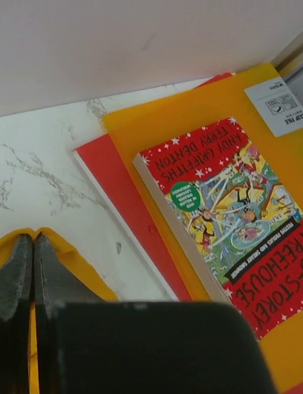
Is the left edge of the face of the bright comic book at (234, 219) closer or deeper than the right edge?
Closer
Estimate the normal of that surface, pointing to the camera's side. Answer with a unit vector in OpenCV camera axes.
x=0.41, y=-0.33, z=-0.85
